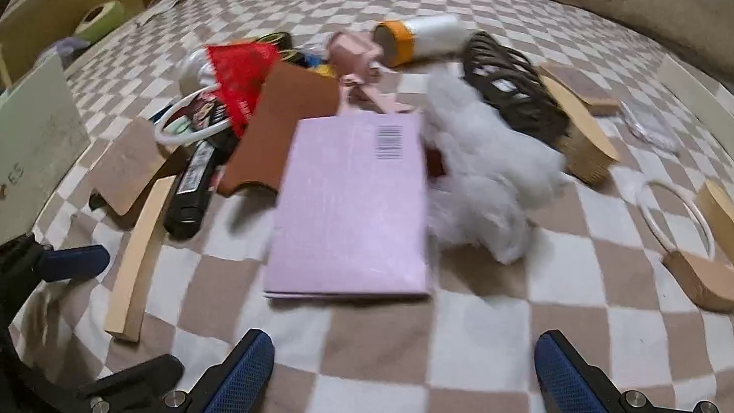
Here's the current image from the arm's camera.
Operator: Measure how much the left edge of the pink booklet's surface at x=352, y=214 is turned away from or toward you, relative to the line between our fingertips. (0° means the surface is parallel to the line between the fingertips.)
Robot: 1° toward
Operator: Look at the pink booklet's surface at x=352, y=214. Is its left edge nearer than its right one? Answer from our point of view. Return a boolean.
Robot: false
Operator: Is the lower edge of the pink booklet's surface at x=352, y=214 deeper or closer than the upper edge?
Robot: closer
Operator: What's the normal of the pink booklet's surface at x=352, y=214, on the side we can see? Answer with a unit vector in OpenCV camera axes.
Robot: (-0.10, -0.50, -0.86)
